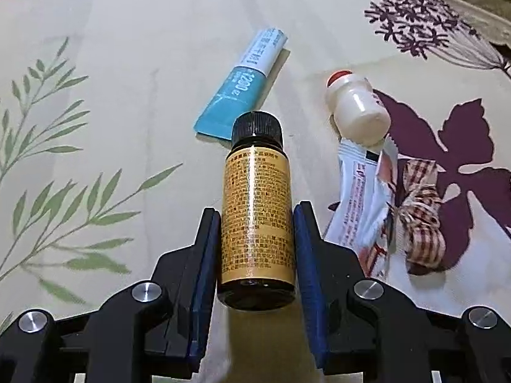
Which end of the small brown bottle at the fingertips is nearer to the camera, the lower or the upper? Lower
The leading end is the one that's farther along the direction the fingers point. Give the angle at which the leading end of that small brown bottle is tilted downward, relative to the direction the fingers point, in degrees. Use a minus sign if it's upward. -30
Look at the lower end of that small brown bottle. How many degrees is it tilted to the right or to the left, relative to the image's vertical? 0°
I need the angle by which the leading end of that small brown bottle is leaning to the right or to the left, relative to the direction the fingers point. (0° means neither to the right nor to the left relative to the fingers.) 0°
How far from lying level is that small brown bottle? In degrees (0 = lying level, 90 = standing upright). 1°
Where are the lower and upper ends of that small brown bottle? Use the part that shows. (256,311) and (255,110)
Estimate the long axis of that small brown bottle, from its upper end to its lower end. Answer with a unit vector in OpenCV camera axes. [0.00, 0.82, -0.57]
